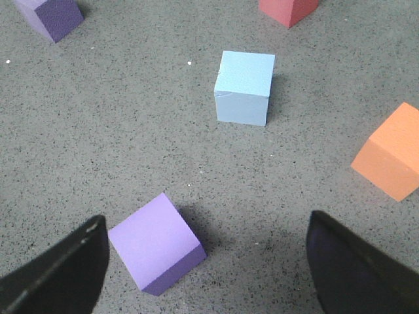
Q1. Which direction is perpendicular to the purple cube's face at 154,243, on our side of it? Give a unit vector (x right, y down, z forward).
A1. (-0.07, -0.44, -0.90)

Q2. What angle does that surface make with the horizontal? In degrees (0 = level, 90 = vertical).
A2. 1 degree

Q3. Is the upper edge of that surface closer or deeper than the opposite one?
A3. deeper

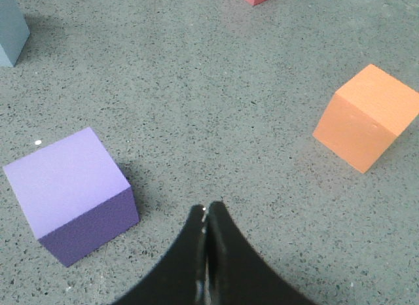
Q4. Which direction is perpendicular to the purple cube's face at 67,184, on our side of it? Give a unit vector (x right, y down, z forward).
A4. (0.10, -0.54, -0.83)

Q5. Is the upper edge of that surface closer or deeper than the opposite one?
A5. deeper

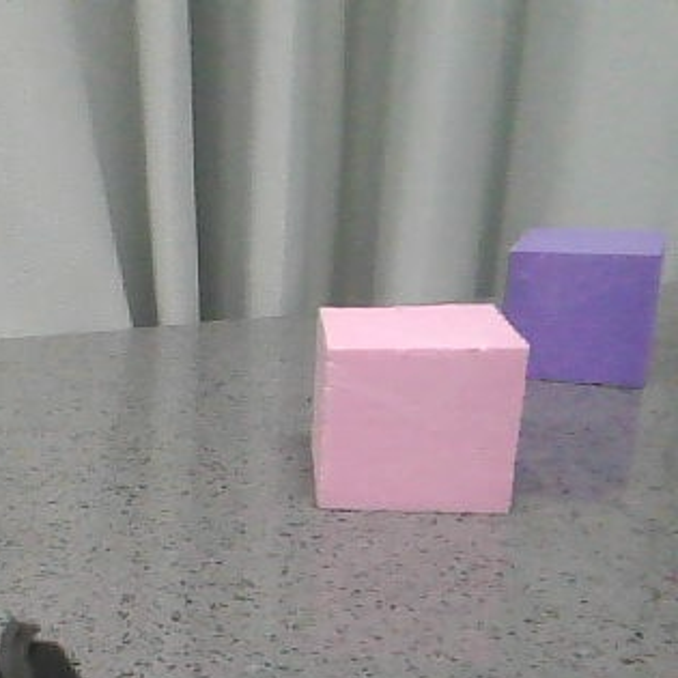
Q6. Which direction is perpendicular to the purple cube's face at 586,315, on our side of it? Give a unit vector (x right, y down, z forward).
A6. (-0.27, 0.25, -0.93)

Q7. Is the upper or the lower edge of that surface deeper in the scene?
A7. lower

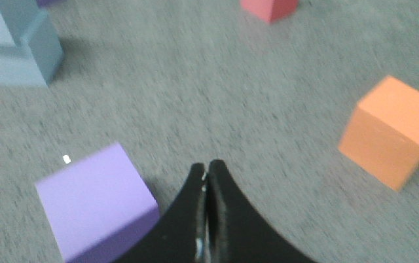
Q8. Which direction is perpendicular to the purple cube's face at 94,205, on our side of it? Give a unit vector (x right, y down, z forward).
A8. (0.05, -0.62, -0.78)

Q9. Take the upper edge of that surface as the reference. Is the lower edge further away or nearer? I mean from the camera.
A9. nearer

